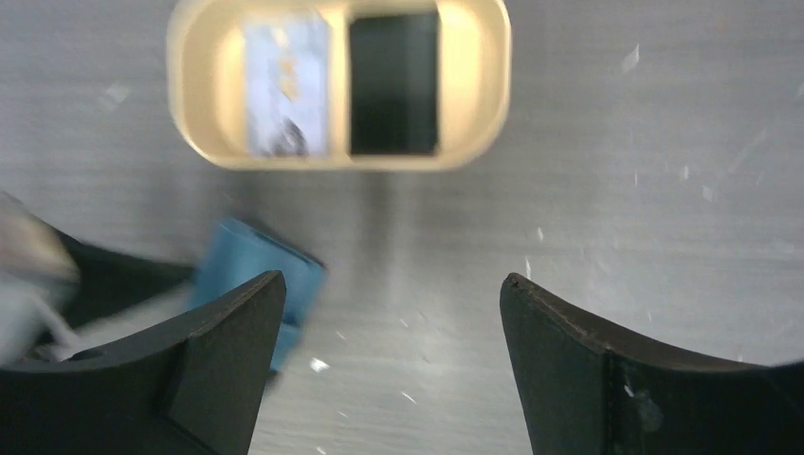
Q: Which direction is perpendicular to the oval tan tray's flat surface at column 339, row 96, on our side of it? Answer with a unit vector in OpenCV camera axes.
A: x=-0.17, y=0.08, z=-0.98
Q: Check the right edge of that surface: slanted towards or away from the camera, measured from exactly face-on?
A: towards the camera
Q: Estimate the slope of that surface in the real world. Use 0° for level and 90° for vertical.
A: 1 degree
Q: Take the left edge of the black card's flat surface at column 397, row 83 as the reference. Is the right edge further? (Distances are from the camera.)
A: no
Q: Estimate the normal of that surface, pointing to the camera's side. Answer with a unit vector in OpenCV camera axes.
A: x=-0.15, y=0.06, z=-0.99
